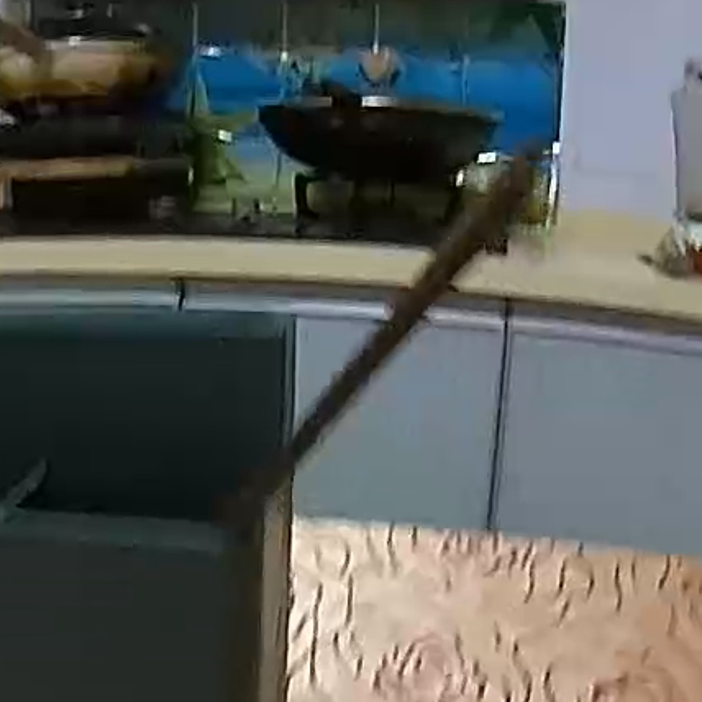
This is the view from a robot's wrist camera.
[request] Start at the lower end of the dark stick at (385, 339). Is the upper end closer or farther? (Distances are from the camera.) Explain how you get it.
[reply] Ends: upper (535, 157); lower (236, 523)
Axis, lower to upper (right, down, forward): [0.55, -0.69, -0.46]
Result: Closer
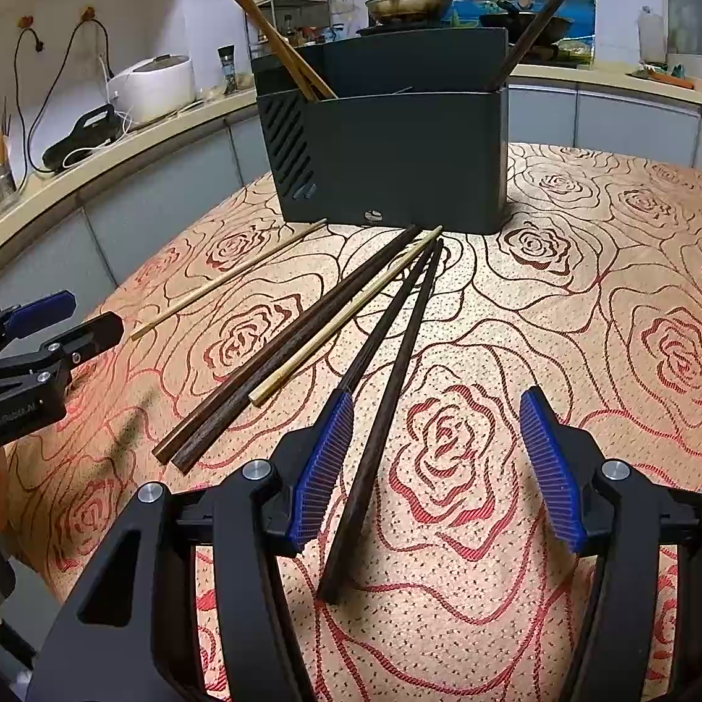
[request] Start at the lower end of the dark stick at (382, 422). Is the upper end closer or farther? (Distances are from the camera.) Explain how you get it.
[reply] Ends: upper (442, 239); lower (326, 603)
Axis, lower to upper (right, down, forward): [0.33, -0.70, 0.64]
Result: Farther
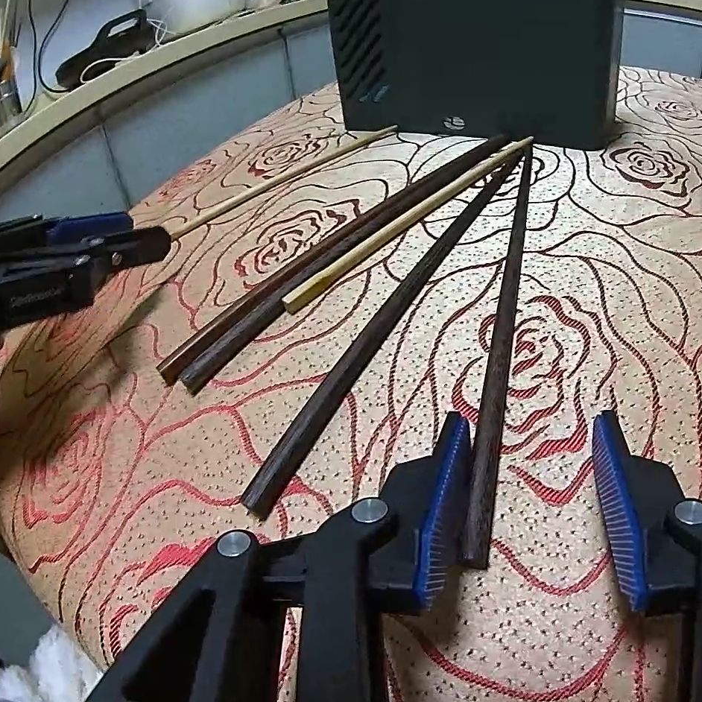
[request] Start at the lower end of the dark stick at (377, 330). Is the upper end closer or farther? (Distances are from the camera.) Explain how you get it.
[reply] Ends: upper (519, 156); lower (252, 513)
Axis, lower to upper (right, down, forward): [0.54, -0.69, 0.48]
Result: Farther
